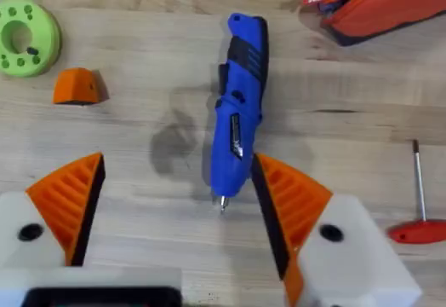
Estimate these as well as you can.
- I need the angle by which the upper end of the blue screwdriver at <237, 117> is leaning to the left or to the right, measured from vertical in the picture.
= right by 9°
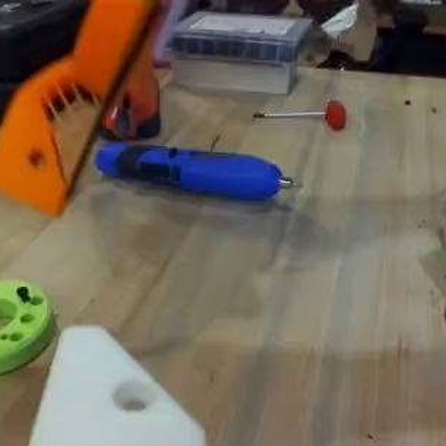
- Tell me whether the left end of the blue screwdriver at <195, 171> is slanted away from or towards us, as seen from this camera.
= away
